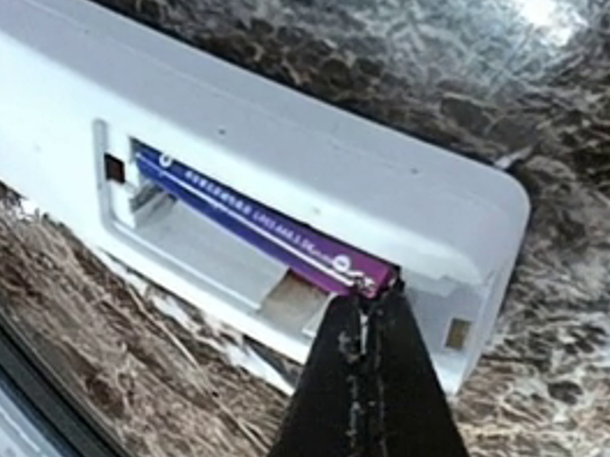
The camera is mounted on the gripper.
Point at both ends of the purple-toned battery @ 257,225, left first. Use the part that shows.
131,151 and 388,293

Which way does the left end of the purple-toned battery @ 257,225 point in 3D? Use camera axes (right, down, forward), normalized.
[-0.84, -0.45, 0.32]

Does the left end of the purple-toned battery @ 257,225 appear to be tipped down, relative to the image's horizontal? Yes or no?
No

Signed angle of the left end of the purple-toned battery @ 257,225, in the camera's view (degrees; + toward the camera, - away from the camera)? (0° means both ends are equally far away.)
-22

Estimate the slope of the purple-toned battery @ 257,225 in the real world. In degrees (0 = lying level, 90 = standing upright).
0°

